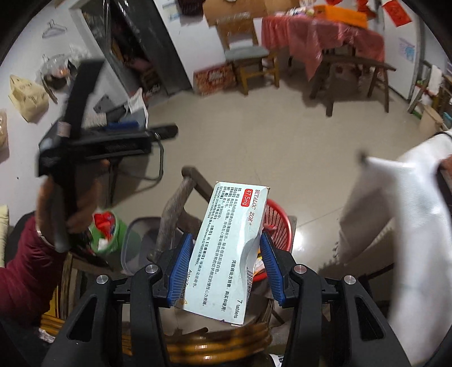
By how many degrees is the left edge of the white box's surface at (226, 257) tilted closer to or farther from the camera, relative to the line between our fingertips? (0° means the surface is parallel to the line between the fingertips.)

11° farther from the camera.

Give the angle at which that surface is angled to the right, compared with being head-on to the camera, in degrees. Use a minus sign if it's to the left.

-13

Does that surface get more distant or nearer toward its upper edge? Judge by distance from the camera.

More distant.

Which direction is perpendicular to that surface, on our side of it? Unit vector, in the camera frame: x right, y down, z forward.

(-0.19, -0.79, -0.58)

